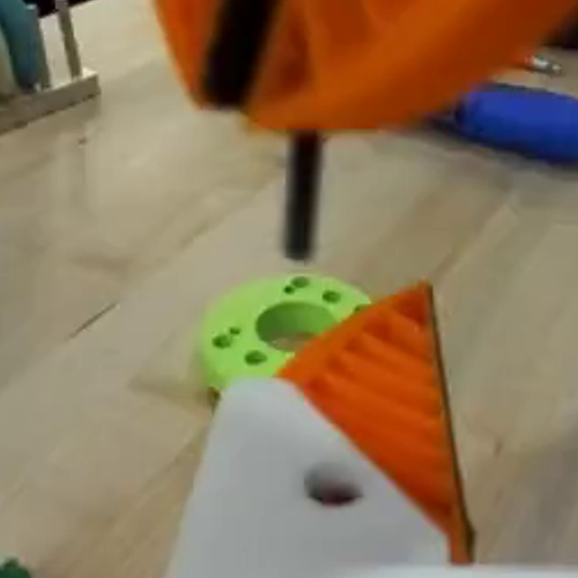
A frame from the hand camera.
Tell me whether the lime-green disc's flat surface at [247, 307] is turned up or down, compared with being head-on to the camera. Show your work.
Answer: Normal (right, down, forward): [-0.04, -0.81, -0.59]
Result: Up.
